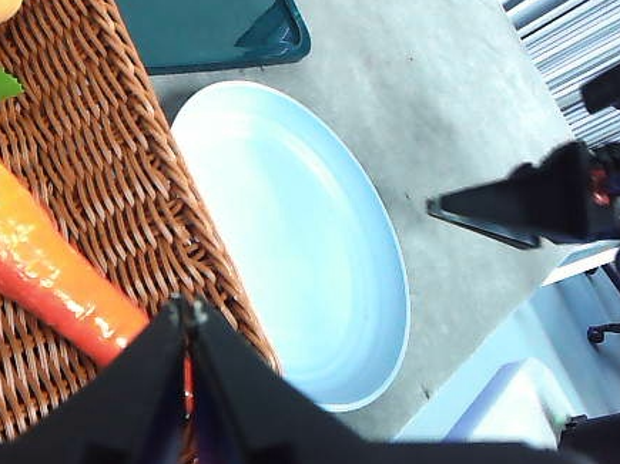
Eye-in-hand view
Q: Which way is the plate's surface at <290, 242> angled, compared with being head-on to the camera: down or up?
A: Up
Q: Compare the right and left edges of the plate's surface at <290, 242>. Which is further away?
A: Right
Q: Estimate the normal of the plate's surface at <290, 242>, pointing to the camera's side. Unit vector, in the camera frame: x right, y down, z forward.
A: (0.71, -0.34, -0.61)
